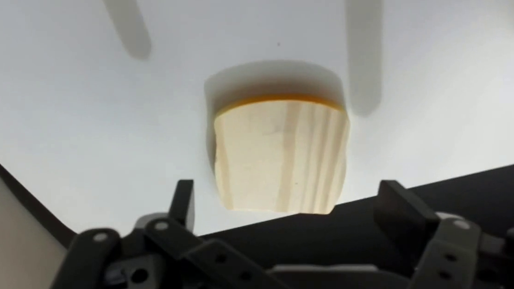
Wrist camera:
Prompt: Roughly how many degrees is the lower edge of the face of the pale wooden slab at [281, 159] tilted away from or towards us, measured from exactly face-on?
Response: away by 39°

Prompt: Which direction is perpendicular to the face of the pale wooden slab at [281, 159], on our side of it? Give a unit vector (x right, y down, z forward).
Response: x=0.00, y=0.60, z=-0.80

